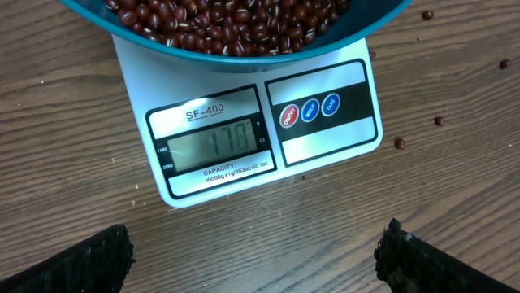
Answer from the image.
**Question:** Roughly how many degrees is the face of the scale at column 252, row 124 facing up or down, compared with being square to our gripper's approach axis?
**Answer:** 20° up

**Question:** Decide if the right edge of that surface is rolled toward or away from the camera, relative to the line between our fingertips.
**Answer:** away

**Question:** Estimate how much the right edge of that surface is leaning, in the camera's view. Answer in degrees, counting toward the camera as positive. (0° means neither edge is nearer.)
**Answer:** -7

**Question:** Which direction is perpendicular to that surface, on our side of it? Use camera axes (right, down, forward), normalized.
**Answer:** (0.15, 0.10, -0.98)

